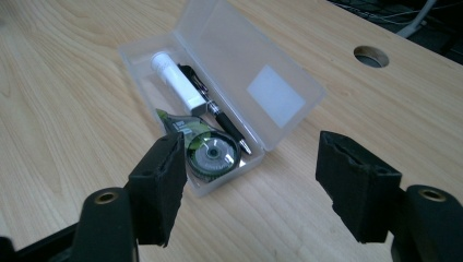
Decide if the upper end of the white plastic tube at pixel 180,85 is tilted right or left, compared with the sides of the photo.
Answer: left
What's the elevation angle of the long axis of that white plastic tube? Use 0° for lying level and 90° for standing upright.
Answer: 1°
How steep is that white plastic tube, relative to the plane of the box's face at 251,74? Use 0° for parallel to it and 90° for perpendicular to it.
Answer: 5°
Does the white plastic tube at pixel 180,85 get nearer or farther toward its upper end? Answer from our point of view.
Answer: farther
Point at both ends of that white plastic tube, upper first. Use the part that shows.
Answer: 154,54 and 203,113
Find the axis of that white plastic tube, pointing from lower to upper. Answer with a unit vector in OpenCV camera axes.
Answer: x=-0.59, y=-0.69, z=0.42
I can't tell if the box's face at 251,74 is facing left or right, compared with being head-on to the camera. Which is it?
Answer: left
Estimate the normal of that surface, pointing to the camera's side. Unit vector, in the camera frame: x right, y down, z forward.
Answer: x=-0.67, y=0.00, z=-0.75
